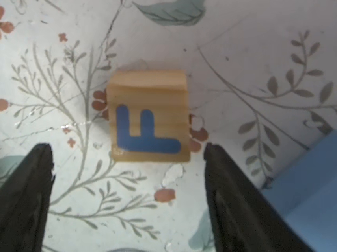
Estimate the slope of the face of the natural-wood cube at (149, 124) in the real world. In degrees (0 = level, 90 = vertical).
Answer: 2°
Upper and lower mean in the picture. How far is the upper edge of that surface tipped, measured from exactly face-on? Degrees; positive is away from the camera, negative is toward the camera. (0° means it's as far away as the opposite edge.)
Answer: -28
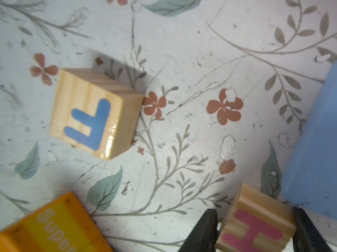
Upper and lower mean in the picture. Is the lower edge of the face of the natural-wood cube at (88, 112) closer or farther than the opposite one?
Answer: farther
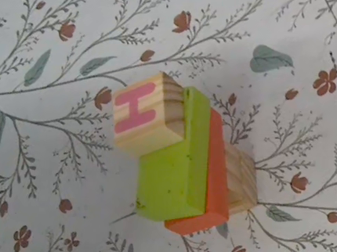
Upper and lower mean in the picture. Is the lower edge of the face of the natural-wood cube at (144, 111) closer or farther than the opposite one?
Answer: closer
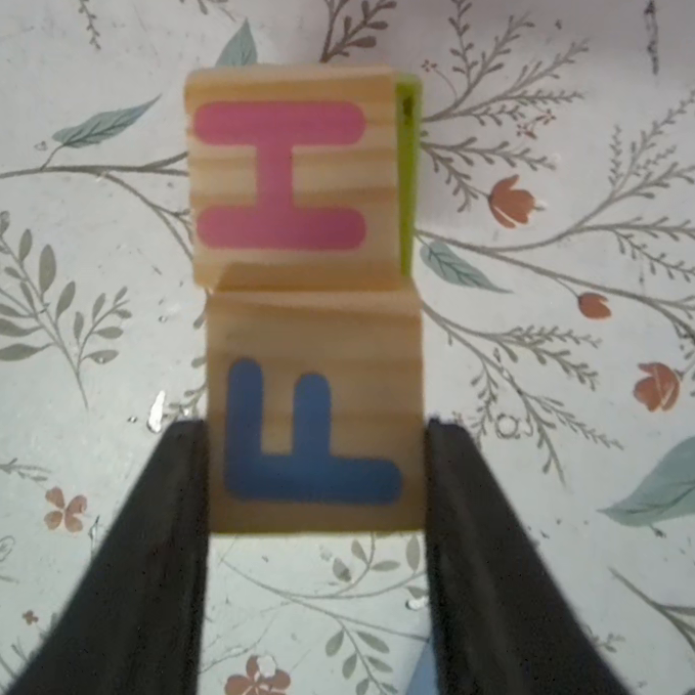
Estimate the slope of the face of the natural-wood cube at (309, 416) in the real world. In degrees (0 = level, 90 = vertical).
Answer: 13°
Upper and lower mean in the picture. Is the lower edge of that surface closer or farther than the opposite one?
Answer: farther
